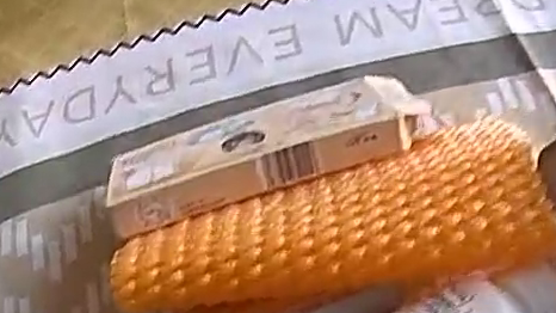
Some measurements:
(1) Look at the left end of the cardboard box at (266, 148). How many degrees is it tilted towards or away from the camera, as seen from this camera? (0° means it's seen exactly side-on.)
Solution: towards by 3 degrees
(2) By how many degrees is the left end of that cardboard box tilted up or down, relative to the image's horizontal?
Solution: down by 17 degrees
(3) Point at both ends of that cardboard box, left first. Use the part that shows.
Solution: (105, 203) and (431, 103)
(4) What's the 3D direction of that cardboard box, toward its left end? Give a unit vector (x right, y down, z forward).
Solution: (-0.96, 0.28, -0.07)
